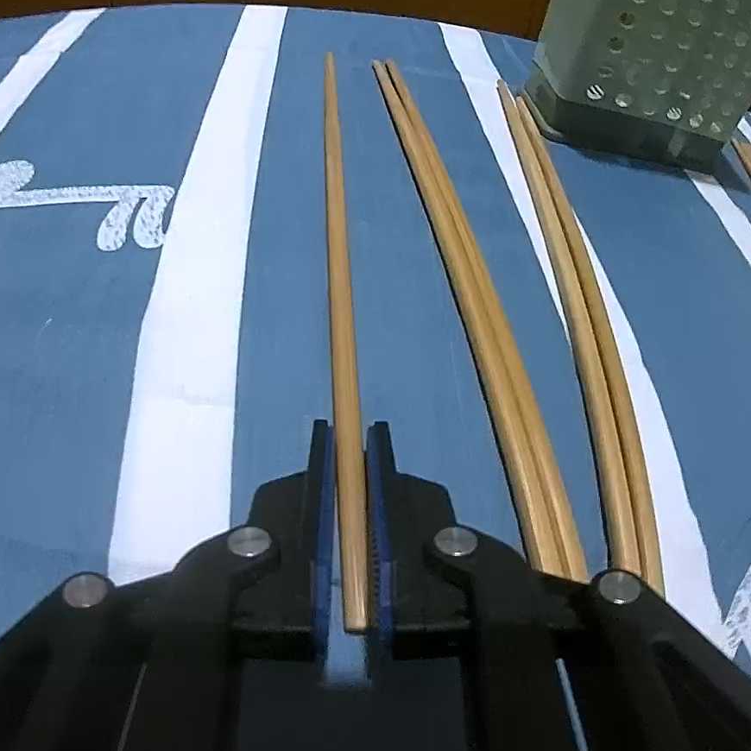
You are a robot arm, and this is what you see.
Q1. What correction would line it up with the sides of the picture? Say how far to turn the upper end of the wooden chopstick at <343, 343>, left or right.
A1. Turn it 3° right.

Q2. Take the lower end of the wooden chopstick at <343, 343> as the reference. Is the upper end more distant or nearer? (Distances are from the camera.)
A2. More distant.

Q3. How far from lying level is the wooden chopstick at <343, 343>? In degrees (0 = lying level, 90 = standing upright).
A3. 2°.

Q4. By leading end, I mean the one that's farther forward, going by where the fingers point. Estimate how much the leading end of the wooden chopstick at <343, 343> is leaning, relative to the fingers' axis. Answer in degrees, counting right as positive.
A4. -3

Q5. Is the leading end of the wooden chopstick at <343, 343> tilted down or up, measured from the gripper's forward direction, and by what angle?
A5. 34° up.

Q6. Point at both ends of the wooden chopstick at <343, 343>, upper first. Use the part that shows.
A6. <327, 53> and <361, 632>

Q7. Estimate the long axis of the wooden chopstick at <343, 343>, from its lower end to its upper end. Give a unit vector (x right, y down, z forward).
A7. (-0.08, -0.83, 0.55)

